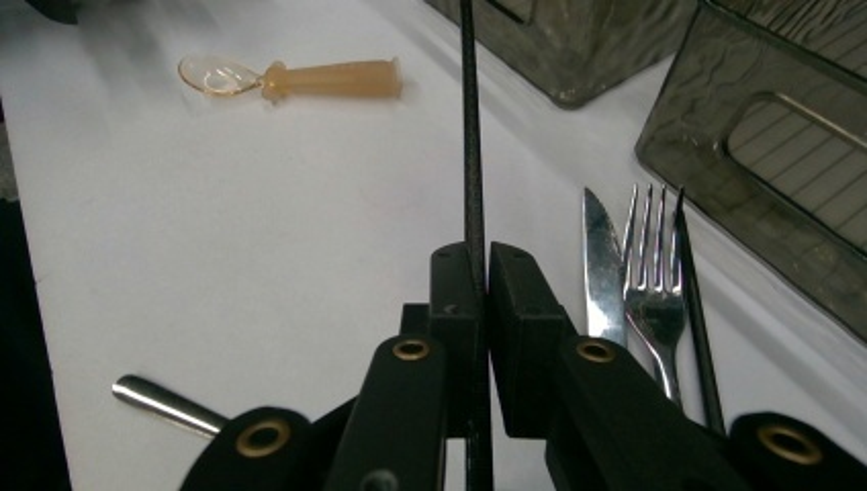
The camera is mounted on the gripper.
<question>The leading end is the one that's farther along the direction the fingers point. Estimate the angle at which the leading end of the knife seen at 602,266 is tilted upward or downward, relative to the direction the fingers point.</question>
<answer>up by 41 degrees</answer>
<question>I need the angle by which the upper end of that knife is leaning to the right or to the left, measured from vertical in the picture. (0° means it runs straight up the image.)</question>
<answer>left by 6 degrees</answer>
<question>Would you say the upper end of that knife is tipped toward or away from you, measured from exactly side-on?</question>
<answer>away</answer>
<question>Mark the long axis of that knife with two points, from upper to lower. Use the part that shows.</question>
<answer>593,188 and 610,347</answer>
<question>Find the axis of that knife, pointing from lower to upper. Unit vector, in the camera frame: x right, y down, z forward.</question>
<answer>[0.10, -0.85, 0.52]</answer>
